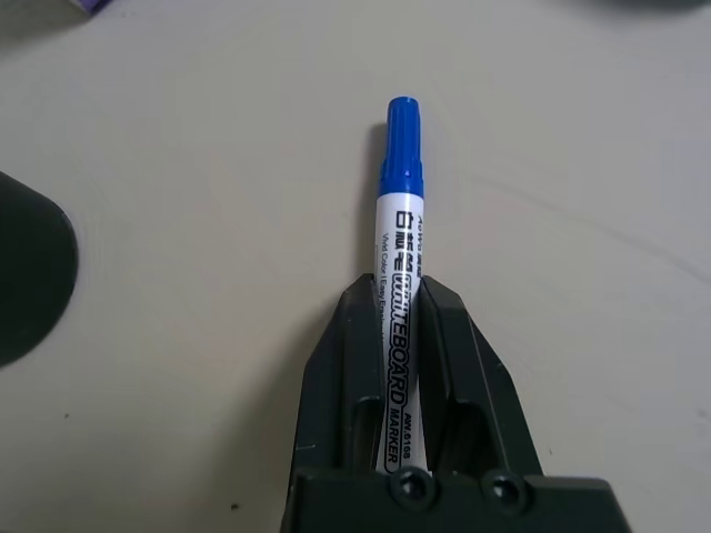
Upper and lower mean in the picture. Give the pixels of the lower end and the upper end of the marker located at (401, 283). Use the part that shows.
(400, 473) and (401, 97)

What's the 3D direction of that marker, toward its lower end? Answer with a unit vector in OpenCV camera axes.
[-0.02, 0.98, -0.20]

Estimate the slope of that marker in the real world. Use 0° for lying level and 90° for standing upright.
1°

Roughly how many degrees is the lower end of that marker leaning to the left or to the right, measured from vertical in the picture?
0°

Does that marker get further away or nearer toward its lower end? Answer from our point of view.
nearer

